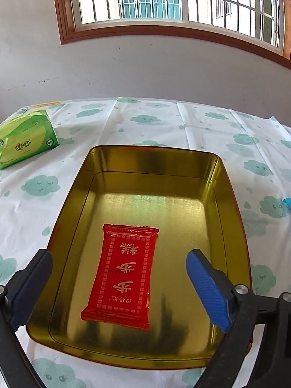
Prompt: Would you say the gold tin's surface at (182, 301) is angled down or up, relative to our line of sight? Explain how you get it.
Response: Normal (right, down, forward): x=0.04, y=-0.67, z=-0.74
Result: Up.

